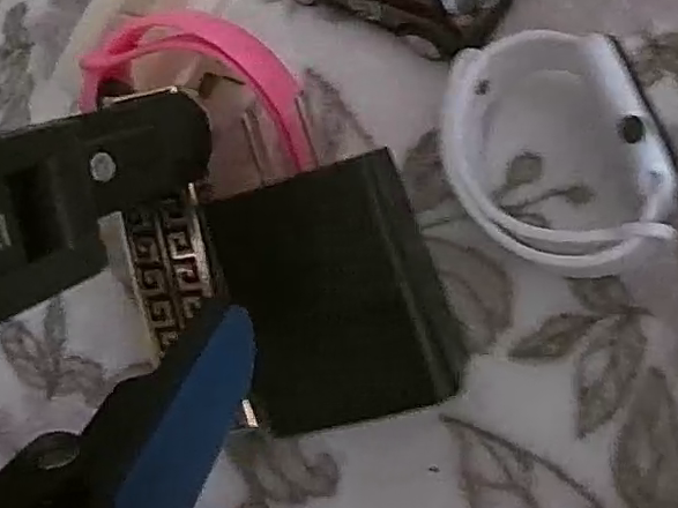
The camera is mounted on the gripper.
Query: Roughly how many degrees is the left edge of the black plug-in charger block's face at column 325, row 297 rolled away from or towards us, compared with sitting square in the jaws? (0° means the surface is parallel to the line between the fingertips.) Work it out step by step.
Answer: Normal (right, down, forward): x=-0.38, y=0.06, z=-0.92
Line between the fingertips: x=0.98, y=0.02, z=-0.18
Result: away from us by 12°
